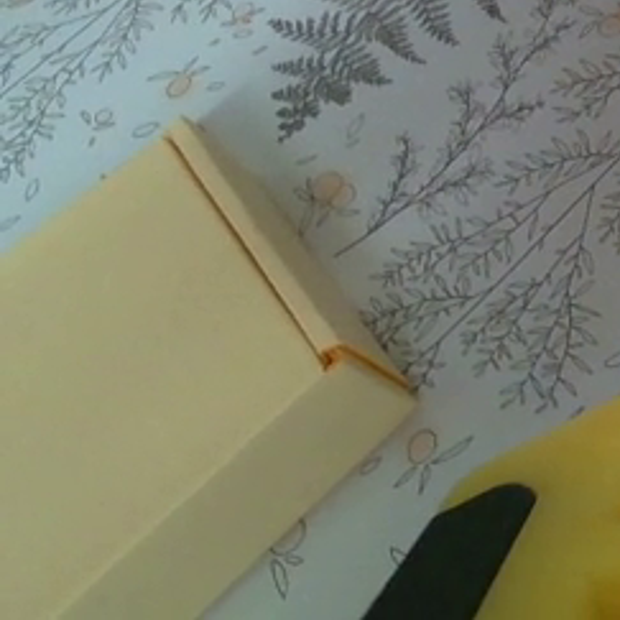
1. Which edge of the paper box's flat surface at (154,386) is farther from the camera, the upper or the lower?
The upper edge
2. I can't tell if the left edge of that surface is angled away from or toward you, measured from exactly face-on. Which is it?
Away from me
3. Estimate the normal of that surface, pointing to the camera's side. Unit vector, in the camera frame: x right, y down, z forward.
x=-0.50, y=-0.34, z=-0.79
